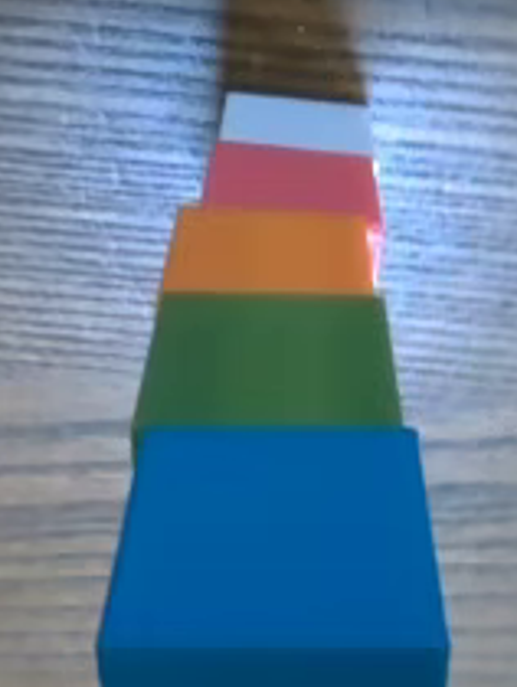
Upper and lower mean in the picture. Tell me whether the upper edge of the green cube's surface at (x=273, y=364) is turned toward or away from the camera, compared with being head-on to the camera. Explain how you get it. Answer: Normal (right, down, forward): [-0.01, -0.72, -0.69]
Result: Away from the camera
